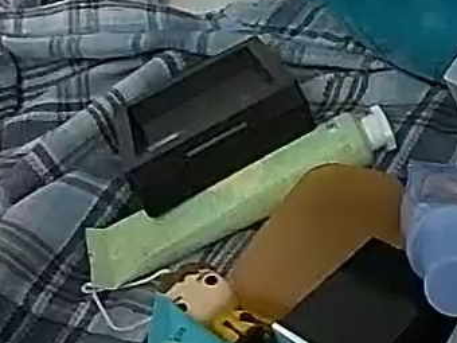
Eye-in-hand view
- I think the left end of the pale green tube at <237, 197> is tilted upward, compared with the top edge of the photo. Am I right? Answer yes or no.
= No.
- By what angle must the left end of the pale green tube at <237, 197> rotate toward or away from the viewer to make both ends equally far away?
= Turn it toward the viewer by 5 degrees.
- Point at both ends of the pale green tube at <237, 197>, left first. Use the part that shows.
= <91, 281> and <385, 115>
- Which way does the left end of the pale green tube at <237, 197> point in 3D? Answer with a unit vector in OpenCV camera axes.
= [-0.87, 0.48, 0.07]
